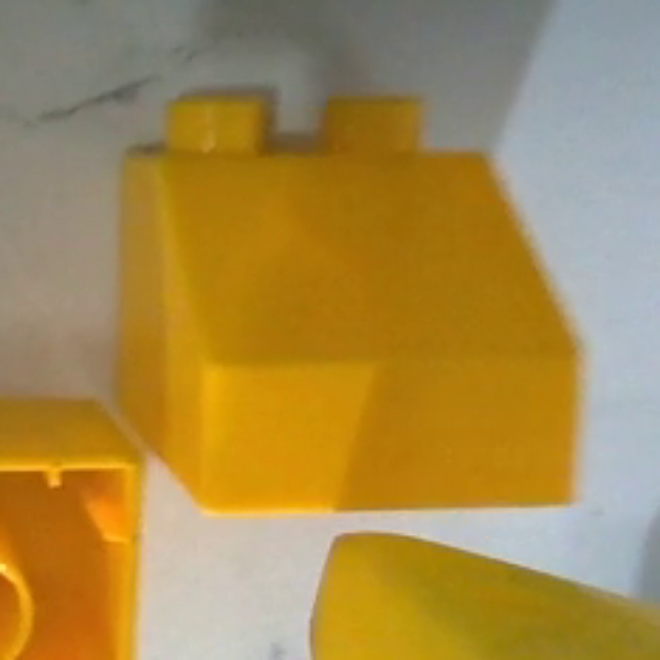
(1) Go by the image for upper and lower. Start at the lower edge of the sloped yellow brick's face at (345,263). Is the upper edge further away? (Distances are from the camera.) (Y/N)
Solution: Y
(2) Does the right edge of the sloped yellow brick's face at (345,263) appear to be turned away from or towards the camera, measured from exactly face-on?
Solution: Away
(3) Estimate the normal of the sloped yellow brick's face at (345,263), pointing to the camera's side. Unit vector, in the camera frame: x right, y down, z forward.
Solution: x=0.29, y=-0.55, z=-0.78
